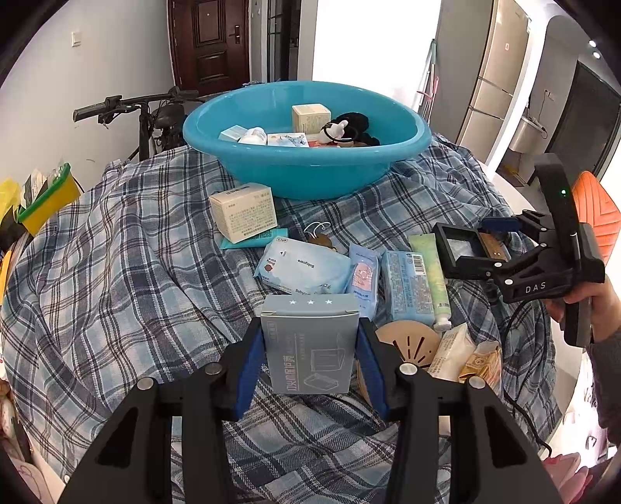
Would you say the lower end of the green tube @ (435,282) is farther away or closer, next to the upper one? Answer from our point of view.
Closer
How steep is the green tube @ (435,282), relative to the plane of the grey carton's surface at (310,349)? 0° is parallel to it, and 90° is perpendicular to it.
61 degrees
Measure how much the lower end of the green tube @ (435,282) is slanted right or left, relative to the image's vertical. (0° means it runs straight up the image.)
Right by 13 degrees
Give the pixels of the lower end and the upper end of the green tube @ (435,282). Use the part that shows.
(445,333) and (422,232)
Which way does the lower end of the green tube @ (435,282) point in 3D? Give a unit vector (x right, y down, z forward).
[-0.13, 0.71, -0.69]
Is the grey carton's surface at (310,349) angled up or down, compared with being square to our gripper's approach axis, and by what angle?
Down by 5 degrees
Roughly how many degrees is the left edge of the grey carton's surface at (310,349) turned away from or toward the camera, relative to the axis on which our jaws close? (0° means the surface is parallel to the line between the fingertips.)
0 degrees
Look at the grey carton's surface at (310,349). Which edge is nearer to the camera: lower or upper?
Upper
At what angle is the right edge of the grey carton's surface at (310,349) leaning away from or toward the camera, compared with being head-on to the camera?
Away by 1 degree
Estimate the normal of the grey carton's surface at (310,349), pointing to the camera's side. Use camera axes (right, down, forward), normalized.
[0.01, 0.30, -0.95]
